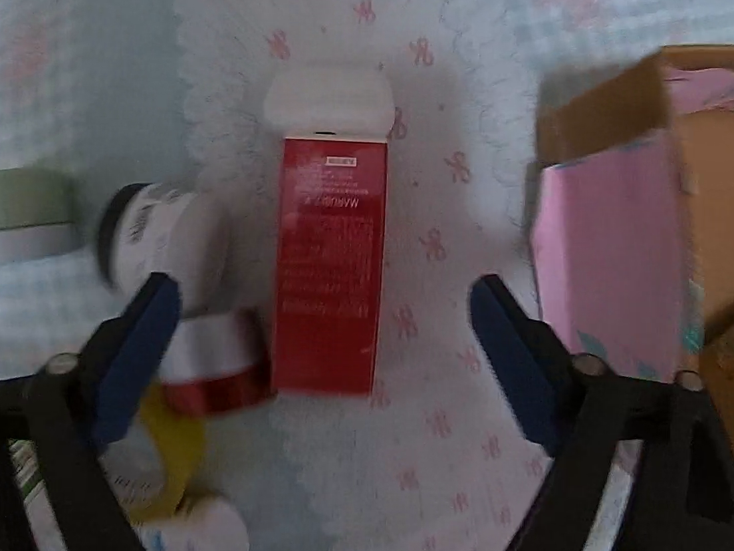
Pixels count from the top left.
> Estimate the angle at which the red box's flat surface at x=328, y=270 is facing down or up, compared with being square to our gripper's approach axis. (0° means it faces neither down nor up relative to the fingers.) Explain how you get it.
Normal (right, down, forward): (0.10, 0.12, -0.99)
Fingers: (-0.10, -0.50, 0.86)
Result: 23 degrees up
